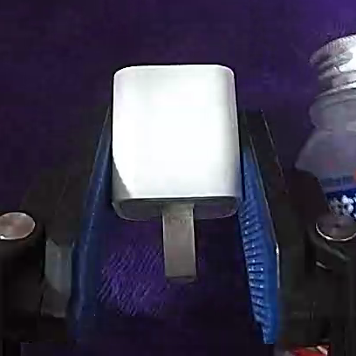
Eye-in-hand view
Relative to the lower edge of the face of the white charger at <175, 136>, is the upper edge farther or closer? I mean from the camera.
Farther
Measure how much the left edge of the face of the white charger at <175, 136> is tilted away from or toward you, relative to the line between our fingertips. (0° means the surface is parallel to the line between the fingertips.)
1° away
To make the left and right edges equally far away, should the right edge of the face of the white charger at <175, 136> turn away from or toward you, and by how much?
Turn it 1° away from me
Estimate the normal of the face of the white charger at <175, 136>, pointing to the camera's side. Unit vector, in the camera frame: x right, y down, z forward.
(-0.01, -0.22, -0.97)
